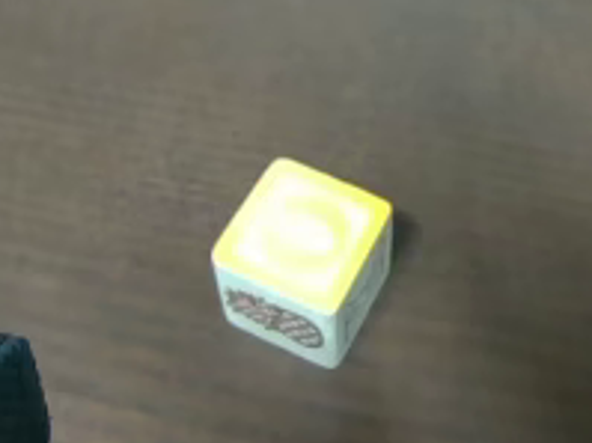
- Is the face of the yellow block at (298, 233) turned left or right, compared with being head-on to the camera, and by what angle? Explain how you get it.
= Normal (right, down, forward): x=-0.11, y=-0.48, z=-0.87
Result: 7° left
